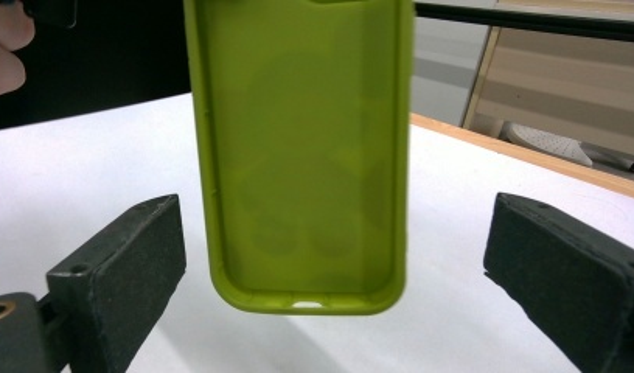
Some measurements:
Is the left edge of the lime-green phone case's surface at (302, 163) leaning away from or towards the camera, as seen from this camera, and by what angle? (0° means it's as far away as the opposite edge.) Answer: 7 degrees away
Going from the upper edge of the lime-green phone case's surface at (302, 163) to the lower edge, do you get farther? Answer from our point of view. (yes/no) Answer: Yes
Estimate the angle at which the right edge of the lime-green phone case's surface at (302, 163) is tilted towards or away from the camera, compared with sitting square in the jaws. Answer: 7 degrees towards
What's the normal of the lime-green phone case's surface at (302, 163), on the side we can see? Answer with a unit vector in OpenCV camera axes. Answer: [-0.08, 0.23, -0.97]
